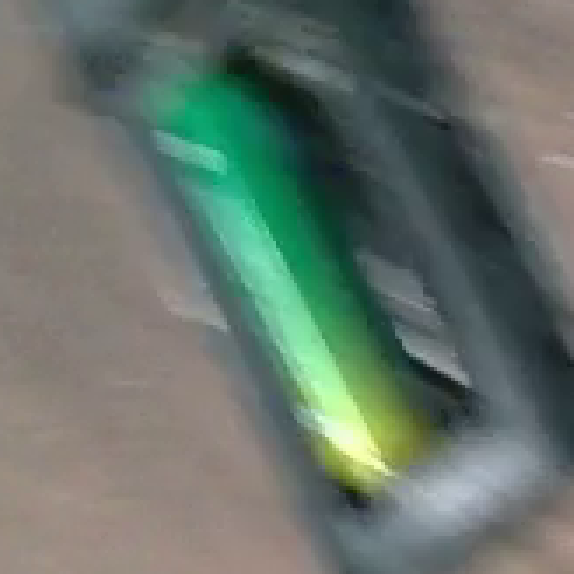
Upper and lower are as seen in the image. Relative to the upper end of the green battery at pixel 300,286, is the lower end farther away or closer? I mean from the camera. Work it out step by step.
Ends: lower 396,485; upper 192,64
Axis, upper to lower (right, down, forward): (0.39, 0.82, -0.42)
Result: closer
